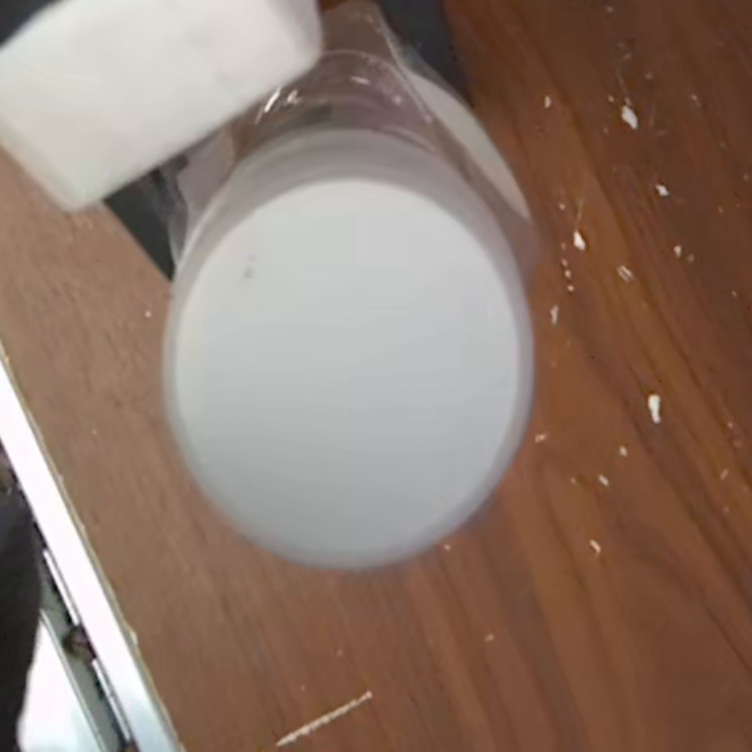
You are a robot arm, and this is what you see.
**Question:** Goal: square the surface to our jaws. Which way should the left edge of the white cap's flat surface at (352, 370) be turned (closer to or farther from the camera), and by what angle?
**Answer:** turn it farther from the camera by 3°

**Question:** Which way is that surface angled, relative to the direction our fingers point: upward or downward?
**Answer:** up

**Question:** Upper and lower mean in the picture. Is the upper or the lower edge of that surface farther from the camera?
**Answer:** lower

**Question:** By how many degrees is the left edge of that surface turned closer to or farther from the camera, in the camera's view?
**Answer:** closer by 2°

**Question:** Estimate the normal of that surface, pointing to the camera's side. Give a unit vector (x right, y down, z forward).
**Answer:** x=0.06, y=0.40, z=-0.91

